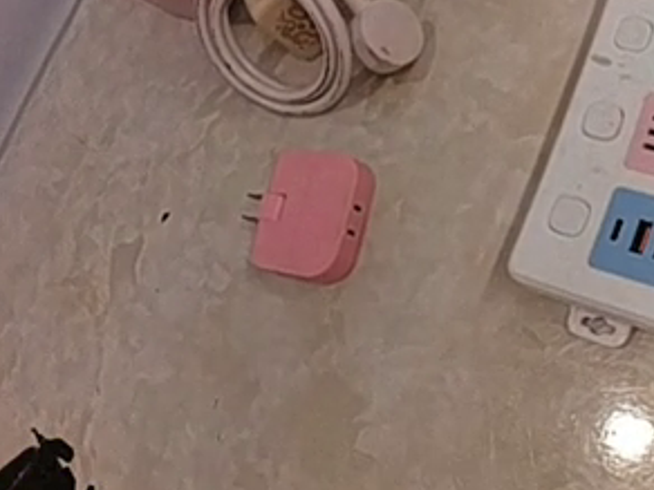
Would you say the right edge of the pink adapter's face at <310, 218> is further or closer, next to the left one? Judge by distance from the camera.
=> closer
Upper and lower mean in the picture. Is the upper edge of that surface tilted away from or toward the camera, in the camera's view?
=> away
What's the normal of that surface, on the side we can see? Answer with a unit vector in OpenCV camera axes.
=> (-0.53, -0.27, -0.81)
